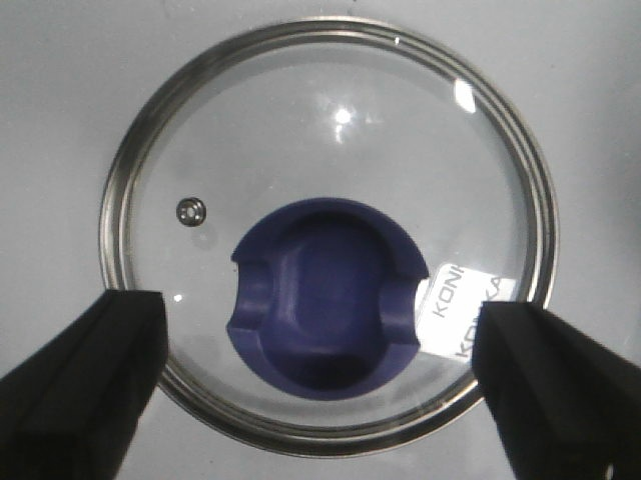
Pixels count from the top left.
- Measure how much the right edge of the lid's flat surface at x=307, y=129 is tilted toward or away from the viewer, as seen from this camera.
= toward by 2°
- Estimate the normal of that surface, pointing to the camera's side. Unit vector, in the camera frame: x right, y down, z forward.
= x=-0.01, y=0.22, z=-0.97
